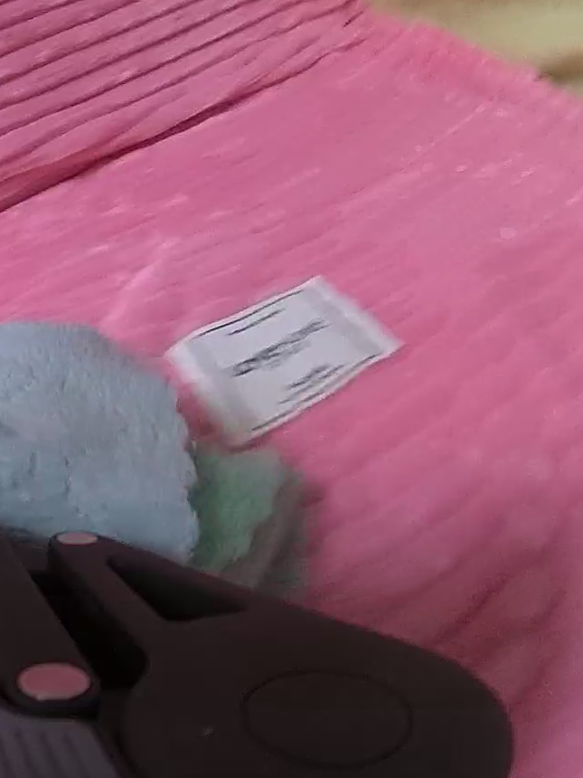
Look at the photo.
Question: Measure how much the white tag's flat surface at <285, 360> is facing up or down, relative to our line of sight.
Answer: 53° up

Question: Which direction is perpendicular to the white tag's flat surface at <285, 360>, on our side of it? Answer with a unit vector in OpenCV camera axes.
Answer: x=-0.09, y=-0.77, z=-0.63

